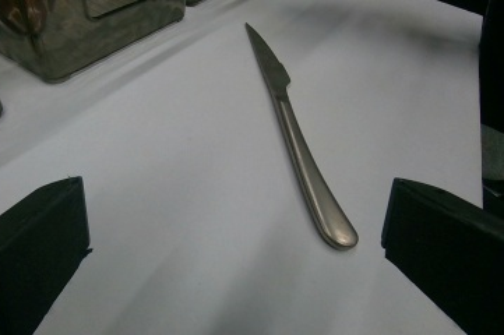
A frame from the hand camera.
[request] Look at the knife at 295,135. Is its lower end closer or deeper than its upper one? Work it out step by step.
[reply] Ends: lower 335,251; upper 254,20
Axis, upper to lower (right, down, forward): [0.15, 0.77, -0.62]
Result: Closer
